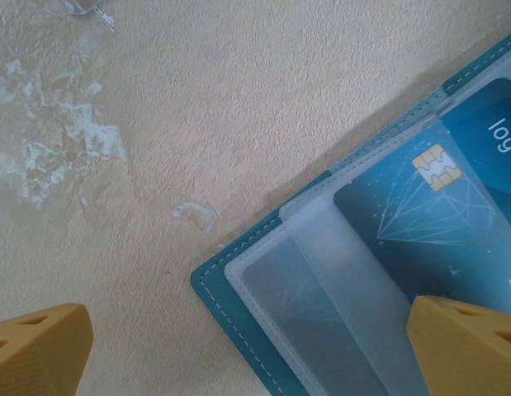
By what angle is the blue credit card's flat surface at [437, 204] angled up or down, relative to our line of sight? 3 degrees up
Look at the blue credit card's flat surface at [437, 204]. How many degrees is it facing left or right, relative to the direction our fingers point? 9 degrees left
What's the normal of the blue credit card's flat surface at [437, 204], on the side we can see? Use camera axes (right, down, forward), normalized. (-0.11, -0.06, -0.99)
